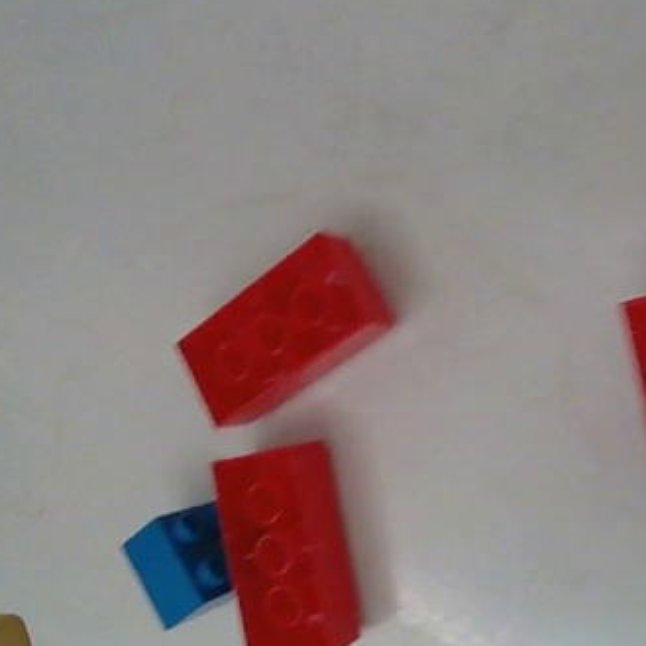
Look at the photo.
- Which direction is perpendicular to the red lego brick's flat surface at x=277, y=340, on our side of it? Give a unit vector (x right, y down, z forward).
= [-0.51, -0.07, -0.86]
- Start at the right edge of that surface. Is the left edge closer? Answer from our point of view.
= no
